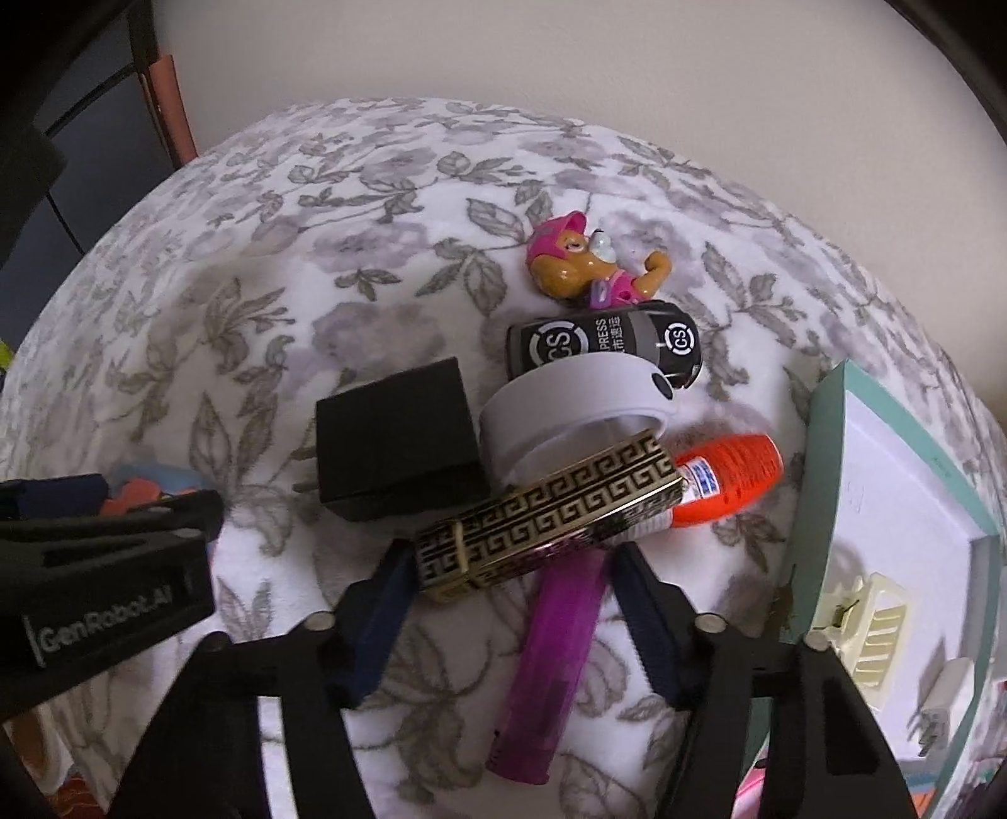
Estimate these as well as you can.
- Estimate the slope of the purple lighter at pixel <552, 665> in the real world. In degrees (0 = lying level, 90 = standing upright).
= 0°.
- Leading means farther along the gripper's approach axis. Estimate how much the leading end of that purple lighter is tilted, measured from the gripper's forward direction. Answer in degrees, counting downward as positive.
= -50
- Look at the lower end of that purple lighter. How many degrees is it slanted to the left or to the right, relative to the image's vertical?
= Left by 16°.
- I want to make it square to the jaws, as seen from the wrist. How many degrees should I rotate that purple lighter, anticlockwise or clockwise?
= Turn it anticlockwise by 19°.
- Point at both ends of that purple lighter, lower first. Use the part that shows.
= <515, 781> and <582, 546>
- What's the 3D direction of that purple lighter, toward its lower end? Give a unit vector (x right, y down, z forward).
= [-0.27, 0.84, -0.48]
